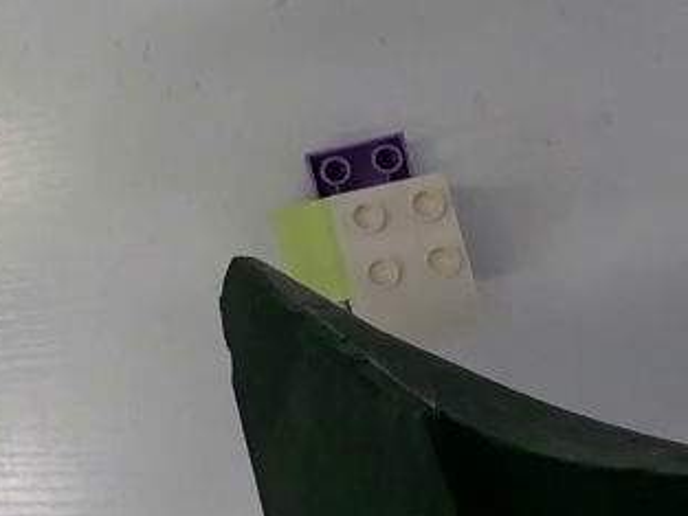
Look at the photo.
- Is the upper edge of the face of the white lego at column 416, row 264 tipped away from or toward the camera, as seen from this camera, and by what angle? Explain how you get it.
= Normal (right, down, forward): [-0.13, 0.10, -0.99]
Result: 6° toward the camera
